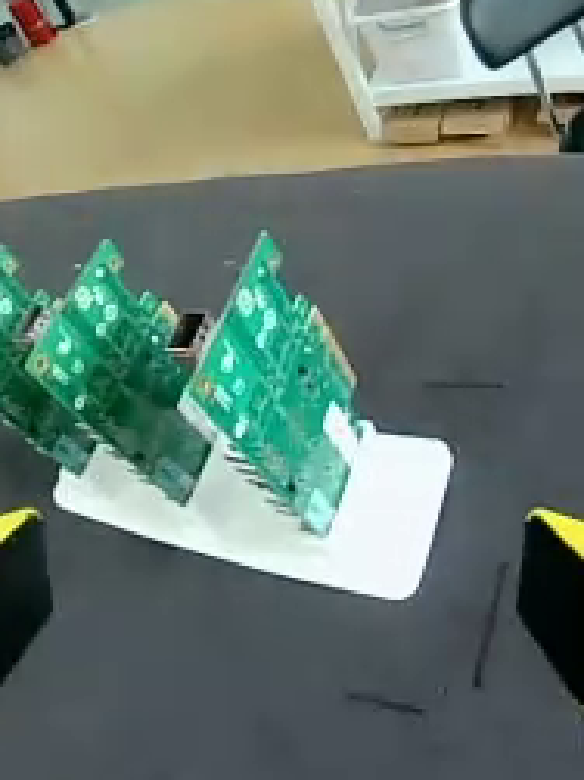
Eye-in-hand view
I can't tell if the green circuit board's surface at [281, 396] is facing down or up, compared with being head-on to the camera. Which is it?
down

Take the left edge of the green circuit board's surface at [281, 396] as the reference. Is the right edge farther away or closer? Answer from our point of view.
farther away

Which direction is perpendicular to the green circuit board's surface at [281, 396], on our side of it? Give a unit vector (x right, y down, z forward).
[0.86, 0.08, -0.50]

